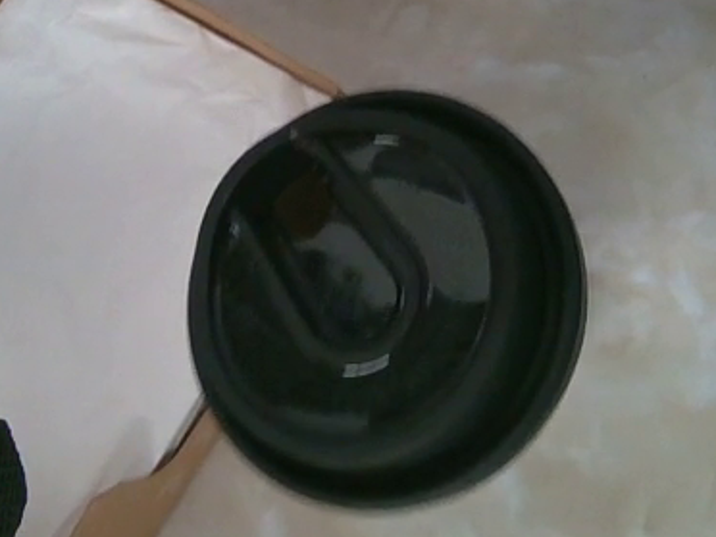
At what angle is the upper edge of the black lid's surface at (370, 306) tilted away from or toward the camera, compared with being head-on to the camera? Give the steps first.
Normal (right, down, forward): (-0.44, -0.13, -0.89)
Result: Away by 5°.
